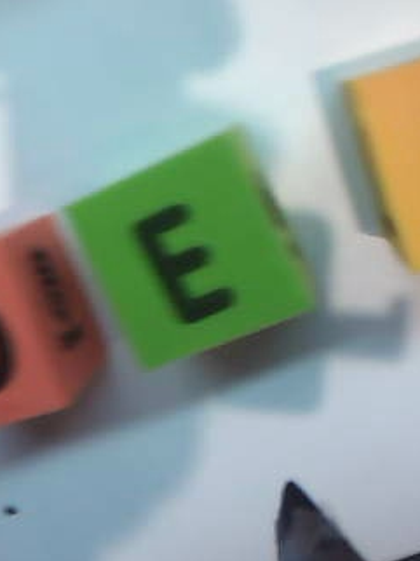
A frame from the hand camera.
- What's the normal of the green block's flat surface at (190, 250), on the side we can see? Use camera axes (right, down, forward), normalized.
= [-0.11, 0.27, -0.96]
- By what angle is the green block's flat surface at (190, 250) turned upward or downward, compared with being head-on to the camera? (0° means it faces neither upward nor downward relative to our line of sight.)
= down by 14 deg
